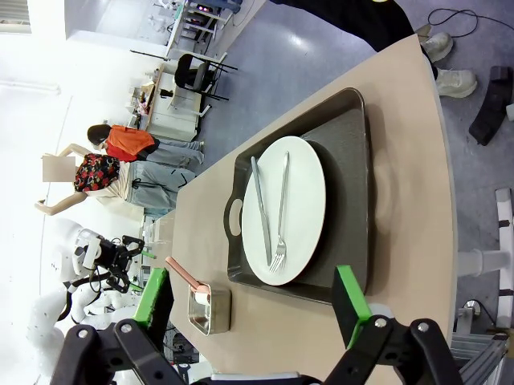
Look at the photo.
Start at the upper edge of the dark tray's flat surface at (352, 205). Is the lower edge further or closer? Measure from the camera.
closer

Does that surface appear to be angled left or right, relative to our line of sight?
left

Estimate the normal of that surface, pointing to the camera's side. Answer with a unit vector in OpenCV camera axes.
[-0.82, -0.18, -0.55]

